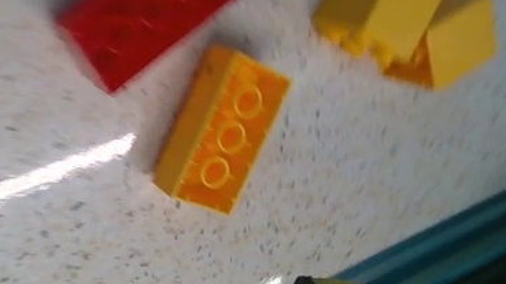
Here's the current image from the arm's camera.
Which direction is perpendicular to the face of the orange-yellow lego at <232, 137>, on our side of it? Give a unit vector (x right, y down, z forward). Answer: x=0.53, y=0.27, z=-0.80
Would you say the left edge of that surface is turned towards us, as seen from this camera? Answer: Yes.
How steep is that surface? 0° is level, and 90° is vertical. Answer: 4°.
